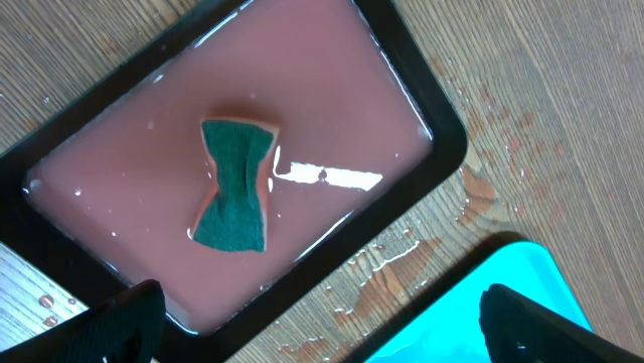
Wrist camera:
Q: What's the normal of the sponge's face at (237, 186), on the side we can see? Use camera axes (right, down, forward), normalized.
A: (0.19, 0.25, -0.95)
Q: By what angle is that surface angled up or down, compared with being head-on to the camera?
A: 15° down.
